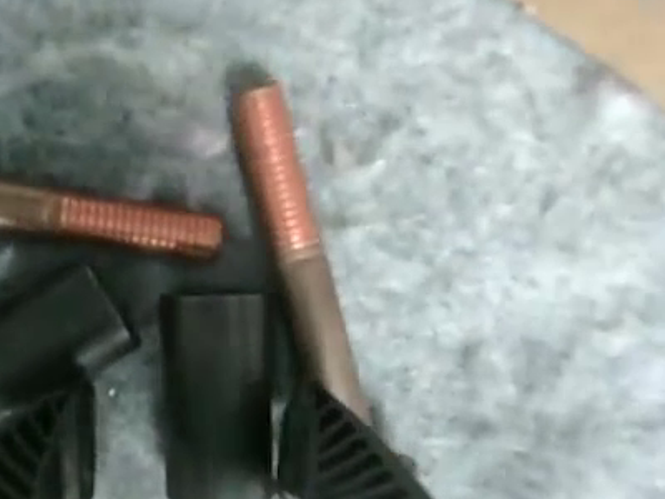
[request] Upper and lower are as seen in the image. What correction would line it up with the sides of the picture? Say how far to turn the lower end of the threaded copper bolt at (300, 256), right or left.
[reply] turn it left by 16°
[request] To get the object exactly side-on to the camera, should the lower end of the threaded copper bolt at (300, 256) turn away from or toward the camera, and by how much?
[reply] turn it toward the camera by 4°
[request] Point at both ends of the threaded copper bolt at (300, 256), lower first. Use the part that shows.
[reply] (350, 427) and (251, 89)
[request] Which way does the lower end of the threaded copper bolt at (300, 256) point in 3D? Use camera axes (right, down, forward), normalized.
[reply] [0.27, 0.96, 0.07]
